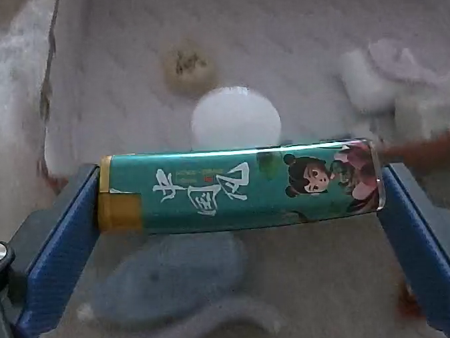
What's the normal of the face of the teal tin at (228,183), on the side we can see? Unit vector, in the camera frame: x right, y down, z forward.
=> [0.01, -0.27, -0.96]
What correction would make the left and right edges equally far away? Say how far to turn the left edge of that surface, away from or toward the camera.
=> Turn it 1° away from the camera.
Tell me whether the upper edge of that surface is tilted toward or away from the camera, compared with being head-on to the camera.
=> Away from the camera.
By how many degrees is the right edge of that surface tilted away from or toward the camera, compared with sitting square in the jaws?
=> 3° away from the camera.
